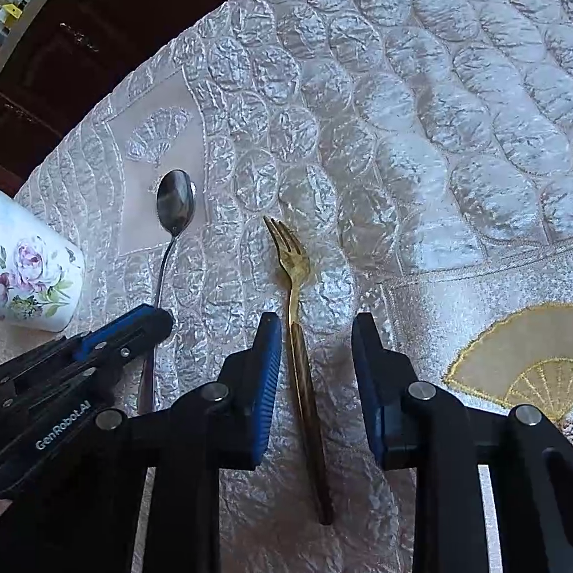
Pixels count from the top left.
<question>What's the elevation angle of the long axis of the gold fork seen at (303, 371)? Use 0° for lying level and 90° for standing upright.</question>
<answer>0°</answer>
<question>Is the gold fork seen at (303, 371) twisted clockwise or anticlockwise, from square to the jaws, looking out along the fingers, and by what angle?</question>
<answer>10° anticlockwise</answer>
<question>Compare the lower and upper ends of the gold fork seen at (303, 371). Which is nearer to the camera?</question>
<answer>The lower end</answer>
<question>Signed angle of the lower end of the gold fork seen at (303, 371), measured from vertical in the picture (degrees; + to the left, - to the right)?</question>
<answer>-7</answer>
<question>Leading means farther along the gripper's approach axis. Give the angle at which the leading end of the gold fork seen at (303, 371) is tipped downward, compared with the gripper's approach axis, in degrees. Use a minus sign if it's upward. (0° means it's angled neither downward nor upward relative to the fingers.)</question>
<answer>-46</answer>
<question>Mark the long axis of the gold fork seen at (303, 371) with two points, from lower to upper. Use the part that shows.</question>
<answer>(323, 525) and (286, 213)</answer>
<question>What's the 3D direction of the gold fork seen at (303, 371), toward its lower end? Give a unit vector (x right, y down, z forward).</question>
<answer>(0.09, 0.93, -0.37)</answer>
